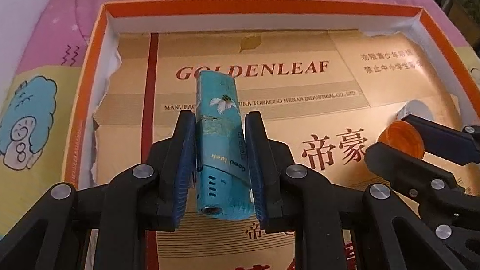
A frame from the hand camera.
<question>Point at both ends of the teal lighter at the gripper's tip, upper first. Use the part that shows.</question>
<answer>(x=214, y=69) and (x=227, y=222)</answer>
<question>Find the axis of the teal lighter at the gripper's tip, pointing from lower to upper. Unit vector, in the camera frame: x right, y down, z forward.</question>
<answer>(-0.12, -0.86, 0.49)</answer>
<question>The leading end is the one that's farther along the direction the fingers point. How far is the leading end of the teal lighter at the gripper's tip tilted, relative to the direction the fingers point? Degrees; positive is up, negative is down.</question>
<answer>27</answer>
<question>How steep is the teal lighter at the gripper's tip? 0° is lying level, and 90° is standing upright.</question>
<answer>4°</answer>
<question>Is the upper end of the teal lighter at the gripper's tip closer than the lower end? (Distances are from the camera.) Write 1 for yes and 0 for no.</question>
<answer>0</answer>
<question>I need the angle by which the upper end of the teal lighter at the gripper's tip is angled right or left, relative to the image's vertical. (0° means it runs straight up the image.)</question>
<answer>Left by 5°</answer>
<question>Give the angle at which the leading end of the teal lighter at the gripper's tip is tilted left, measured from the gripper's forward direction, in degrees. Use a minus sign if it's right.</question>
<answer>5</answer>
